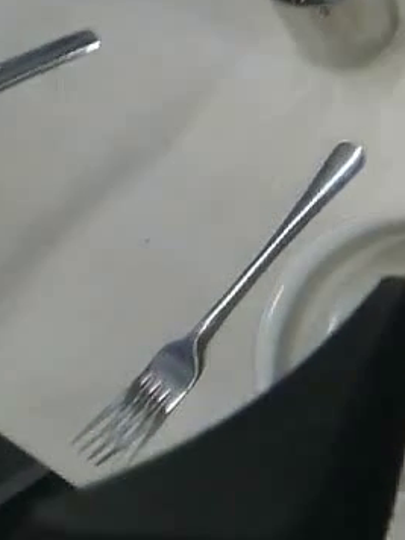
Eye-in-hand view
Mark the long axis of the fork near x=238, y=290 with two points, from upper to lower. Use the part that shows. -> x=357, y=144 and x=97, y=465
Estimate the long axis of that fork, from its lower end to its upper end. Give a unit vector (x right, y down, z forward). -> x=0.61, y=-0.79, z=-0.10
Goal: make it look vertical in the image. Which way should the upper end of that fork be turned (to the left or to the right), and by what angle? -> Turn it left by 39 degrees
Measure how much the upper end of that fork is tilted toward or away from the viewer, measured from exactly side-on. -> Toward by 6 degrees
